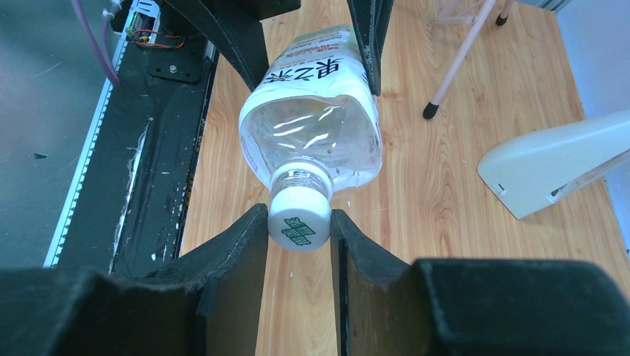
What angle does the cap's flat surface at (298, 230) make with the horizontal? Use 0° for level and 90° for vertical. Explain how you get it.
Normal (right, down, forward): [-0.02, 0.53, -0.85]
Up: [0.24, -0.33, -0.91]
Result: 54°.
